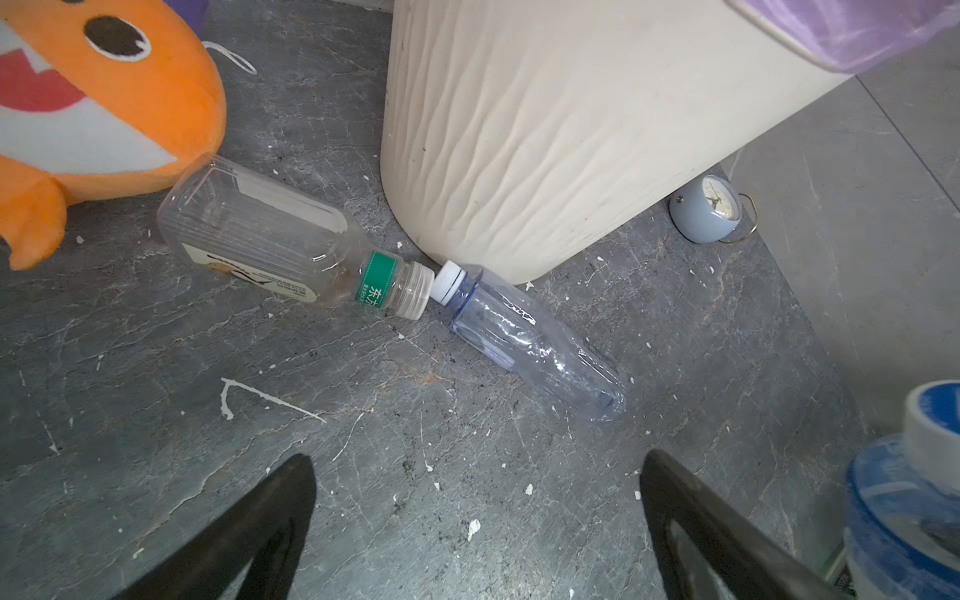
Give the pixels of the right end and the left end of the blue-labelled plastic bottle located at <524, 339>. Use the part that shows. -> <622, 414> and <437, 274>
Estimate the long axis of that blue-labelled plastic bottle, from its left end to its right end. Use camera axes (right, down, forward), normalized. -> x=0.81, y=0.58, z=0.08
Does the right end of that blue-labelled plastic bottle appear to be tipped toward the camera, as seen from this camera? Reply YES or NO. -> NO
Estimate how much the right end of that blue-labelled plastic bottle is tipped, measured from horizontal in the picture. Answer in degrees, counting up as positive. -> -37
